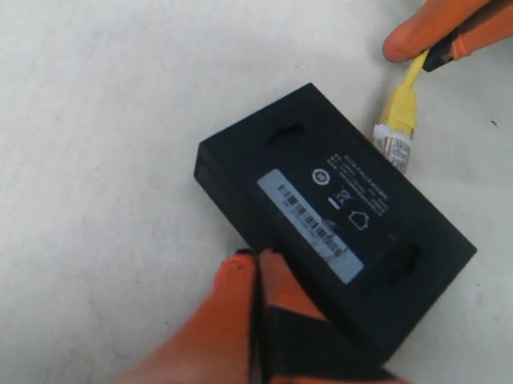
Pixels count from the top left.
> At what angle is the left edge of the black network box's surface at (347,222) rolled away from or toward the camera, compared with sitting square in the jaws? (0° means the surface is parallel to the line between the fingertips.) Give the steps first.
Normal (right, down, forward): x=0.22, y=-0.40, z=-0.89
Line between the fingertips: x=1.00, y=0.00, z=0.00
Result: toward the camera by 13°
